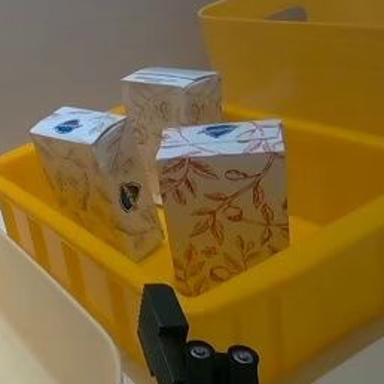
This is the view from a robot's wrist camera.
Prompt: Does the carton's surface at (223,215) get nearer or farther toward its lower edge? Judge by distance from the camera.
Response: Farther

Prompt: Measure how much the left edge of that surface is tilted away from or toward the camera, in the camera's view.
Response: Away from the camera by 5 degrees

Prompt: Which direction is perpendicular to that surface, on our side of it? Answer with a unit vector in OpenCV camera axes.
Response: [-0.11, 0.53, -0.84]

